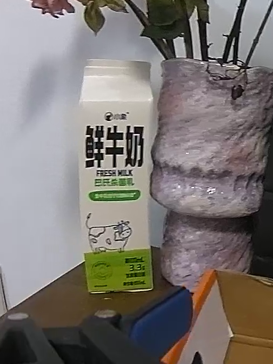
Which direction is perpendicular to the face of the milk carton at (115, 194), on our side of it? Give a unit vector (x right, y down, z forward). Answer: [0.07, 0.24, -0.97]
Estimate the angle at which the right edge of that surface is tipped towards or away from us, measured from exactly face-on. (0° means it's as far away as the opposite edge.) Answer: 1 degree away
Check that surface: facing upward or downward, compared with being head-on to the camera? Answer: down
